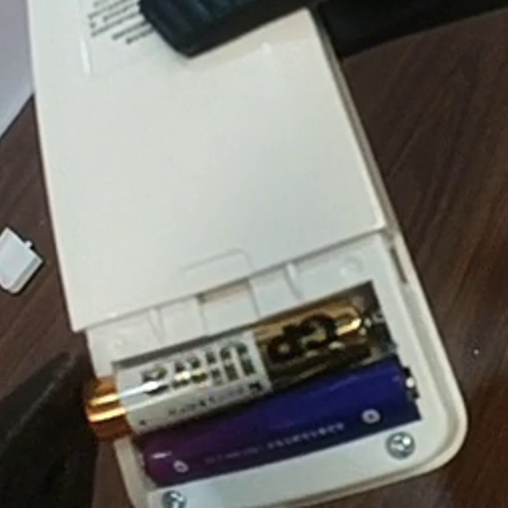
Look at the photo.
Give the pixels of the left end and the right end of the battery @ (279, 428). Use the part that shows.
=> (144, 466) and (412, 381)
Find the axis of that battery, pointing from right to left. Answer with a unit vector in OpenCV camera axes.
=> (-0.89, 0.36, 0.28)
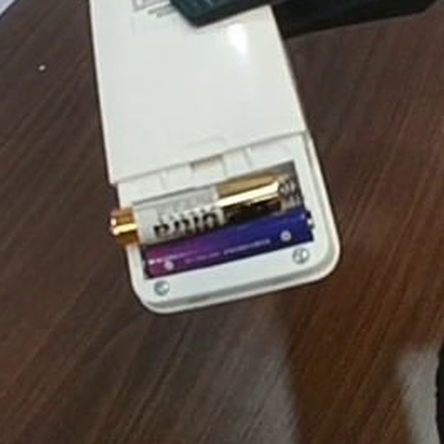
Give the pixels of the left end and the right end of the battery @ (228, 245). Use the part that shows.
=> (144, 265) and (311, 223)
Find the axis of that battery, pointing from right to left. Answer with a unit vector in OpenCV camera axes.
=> (-0.95, 0.25, 0.21)
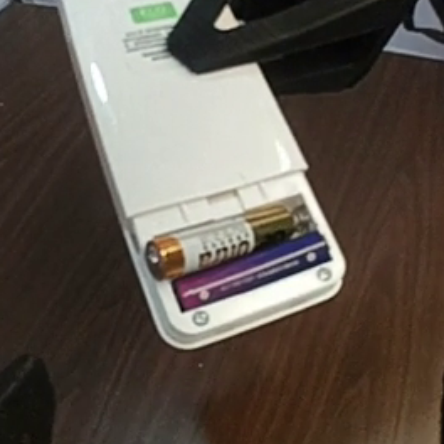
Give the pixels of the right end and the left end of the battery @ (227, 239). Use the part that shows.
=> (306, 211) and (148, 265)
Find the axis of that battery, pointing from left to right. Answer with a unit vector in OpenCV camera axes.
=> (0.85, -0.28, 0.45)
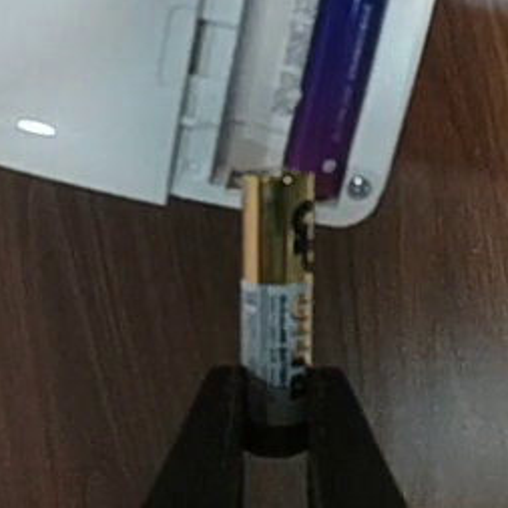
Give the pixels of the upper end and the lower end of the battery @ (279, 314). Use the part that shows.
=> (281, 173) and (276, 455)
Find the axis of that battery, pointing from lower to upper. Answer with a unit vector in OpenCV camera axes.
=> (0.01, -0.99, -0.13)
